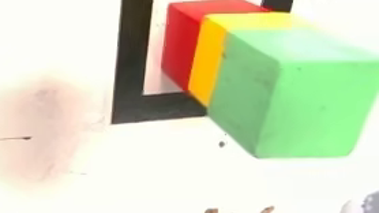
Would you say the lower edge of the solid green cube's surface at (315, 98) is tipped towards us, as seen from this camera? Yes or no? No
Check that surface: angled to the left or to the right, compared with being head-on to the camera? To the right
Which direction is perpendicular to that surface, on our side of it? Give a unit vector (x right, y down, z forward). (0.20, 0.43, -0.88)
